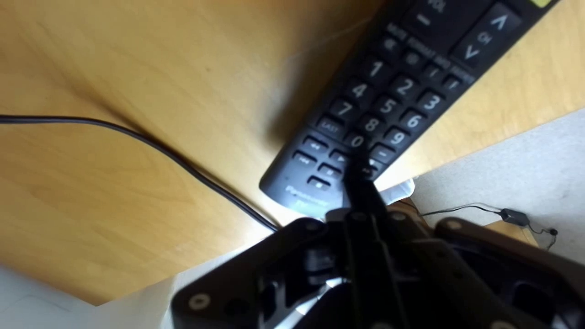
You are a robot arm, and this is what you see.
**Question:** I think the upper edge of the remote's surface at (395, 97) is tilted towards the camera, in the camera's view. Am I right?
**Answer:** Yes

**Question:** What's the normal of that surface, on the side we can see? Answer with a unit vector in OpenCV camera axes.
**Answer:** x=-0.05, y=0.65, z=-0.76

